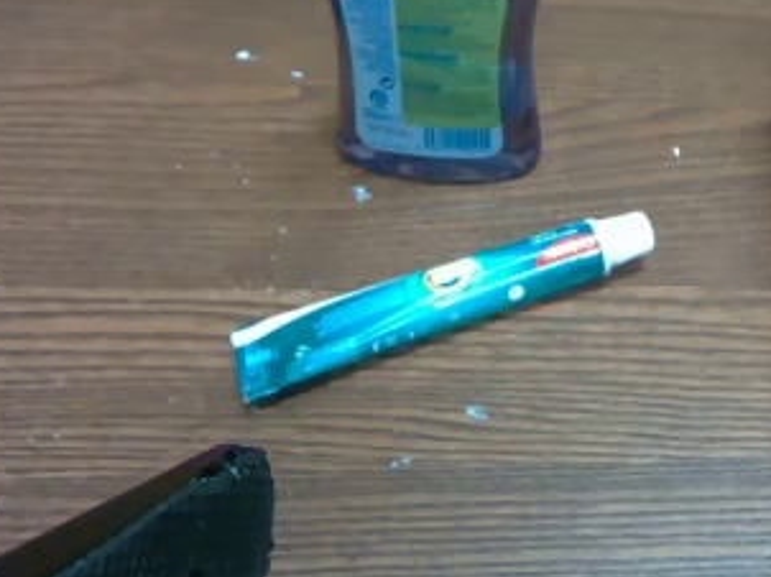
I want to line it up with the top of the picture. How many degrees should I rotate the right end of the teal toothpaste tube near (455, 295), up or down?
Turn it 19 degrees down.
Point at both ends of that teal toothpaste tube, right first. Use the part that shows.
(651, 227) and (234, 371)
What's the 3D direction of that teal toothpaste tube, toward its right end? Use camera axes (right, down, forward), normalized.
(0.95, -0.32, 0.05)
